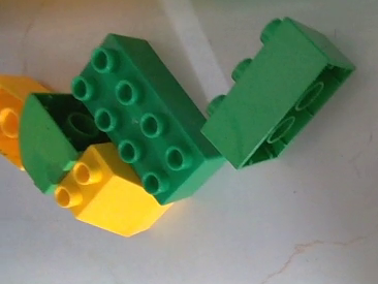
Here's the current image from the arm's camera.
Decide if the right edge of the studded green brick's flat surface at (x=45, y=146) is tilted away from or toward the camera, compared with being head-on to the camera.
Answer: Toward.
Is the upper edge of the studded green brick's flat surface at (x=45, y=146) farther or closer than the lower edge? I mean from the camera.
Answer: Closer.
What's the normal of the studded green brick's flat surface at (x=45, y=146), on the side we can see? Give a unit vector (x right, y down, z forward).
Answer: x=-0.59, y=0.09, z=-0.80
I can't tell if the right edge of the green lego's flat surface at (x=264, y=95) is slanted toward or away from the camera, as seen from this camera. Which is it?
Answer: Toward.
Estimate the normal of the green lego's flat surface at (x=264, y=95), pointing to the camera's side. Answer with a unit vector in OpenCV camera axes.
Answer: x=-0.59, y=0.10, z=-0.80
